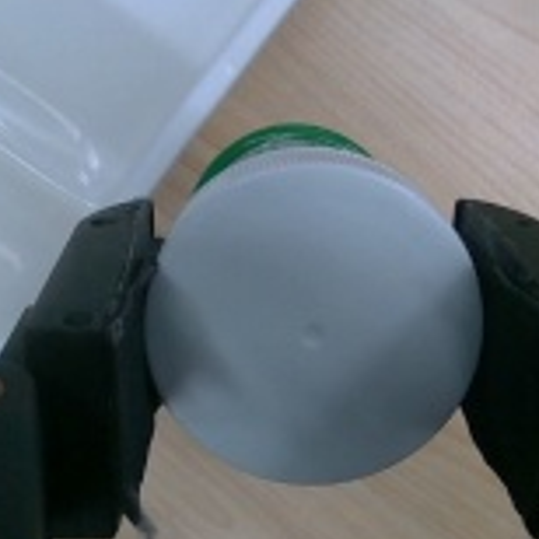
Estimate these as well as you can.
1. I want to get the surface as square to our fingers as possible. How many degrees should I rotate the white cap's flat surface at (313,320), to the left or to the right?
turn it to the right by 2°
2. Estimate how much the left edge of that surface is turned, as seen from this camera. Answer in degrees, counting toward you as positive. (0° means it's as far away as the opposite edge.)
4
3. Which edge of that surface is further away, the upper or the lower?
the lower edge
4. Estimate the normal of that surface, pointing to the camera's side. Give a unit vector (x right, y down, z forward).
(0.01, 0.20, -0.98)
